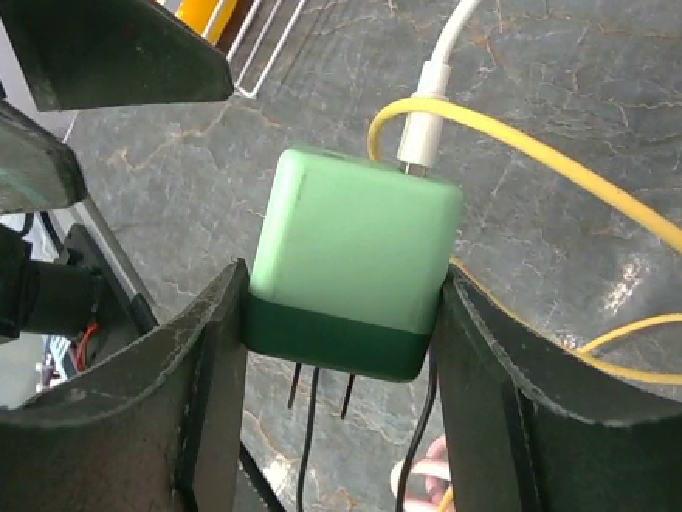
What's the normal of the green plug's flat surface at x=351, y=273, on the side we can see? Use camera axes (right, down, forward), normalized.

[0.01, 0.23, -0.97]

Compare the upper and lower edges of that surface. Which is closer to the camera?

upper

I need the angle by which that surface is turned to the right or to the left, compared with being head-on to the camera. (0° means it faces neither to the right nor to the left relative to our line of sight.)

1° right

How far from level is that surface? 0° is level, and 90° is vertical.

48°

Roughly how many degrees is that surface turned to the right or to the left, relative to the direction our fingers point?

2° right

